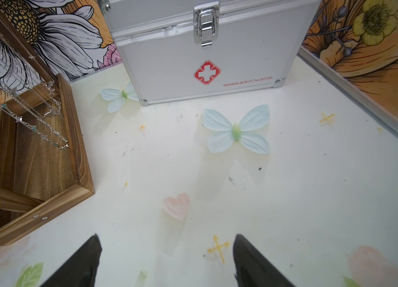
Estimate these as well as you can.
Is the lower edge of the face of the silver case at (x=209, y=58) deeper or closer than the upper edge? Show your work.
Normal (right, down, forward): (0.05, 0.86, -0.51)
Result: Deeper

